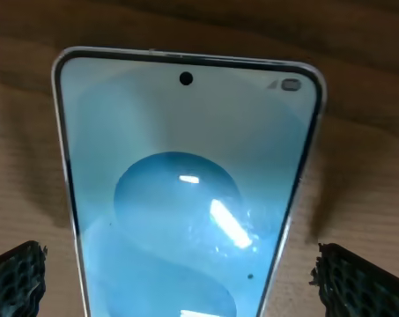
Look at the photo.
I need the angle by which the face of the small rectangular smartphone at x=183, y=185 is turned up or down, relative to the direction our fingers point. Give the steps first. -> Normal (right, down, forward): x=0.00, y=0.43, z=-0.90
Fingers: x=-0.06, y=-0.44, z=0.90
Result: 1° up
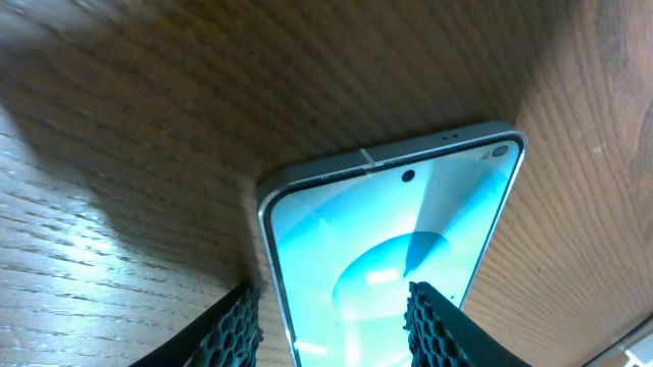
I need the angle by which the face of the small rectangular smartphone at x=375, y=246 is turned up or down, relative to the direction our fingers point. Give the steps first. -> Normal (right, down, forward): x=0.33, y=0.58, z=-0.75
Fingers: x=0.01, y=-0.44, z=0.90
Result: 12° down
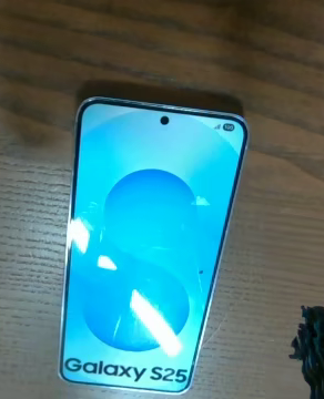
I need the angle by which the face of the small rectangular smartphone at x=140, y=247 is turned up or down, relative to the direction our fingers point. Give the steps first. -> Normal (right, down, forward): x=0.09, y=0.33, z=-0.94
Fingers: x=-0.09, y=-0.44, z=0.89
Result: 7° up
